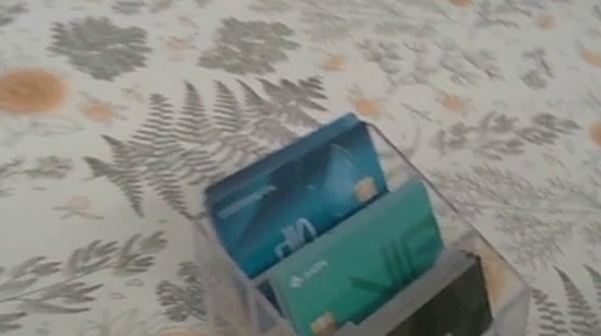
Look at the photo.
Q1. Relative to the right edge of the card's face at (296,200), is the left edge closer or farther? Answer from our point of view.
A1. Closer

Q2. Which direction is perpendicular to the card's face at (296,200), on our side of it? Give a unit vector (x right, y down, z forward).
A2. [0.61, -0.11, -0.78]

